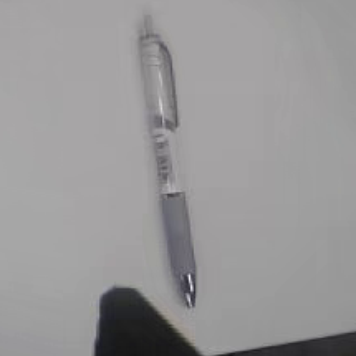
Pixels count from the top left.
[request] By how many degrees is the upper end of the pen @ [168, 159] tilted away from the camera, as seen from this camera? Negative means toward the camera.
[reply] 9
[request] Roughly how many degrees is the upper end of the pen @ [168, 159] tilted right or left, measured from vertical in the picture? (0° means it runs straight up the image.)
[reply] Left by 7 degrees.
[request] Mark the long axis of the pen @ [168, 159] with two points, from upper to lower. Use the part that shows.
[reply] [150, 15] and [187, 307]
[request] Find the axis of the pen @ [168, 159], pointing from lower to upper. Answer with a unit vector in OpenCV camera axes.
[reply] [-0.11, -0.98, 0.13]
